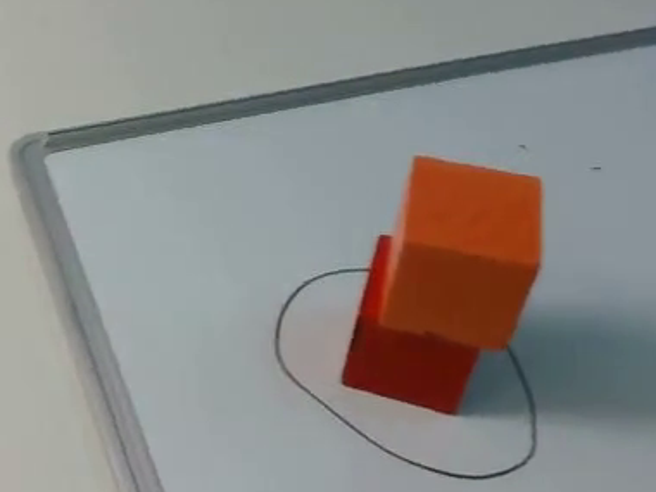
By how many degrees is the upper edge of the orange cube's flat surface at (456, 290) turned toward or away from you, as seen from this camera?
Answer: 45° toward
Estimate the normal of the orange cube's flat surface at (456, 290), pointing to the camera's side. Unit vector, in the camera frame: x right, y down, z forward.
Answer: (-0.16, 0.67, -0.72)
